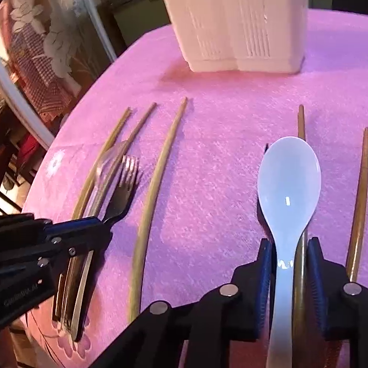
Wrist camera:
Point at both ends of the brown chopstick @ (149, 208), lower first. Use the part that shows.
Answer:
(133, 324) and (186, 97)
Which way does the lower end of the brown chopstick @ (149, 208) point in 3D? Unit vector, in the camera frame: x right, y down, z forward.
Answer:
(-0.20, 0.87, -0.46)
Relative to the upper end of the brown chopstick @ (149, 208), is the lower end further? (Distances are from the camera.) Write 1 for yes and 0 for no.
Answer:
0
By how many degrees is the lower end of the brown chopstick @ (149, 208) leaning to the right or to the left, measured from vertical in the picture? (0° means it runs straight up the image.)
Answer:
13° left.
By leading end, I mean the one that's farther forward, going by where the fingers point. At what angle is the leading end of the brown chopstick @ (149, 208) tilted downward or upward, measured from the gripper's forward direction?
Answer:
47° up.
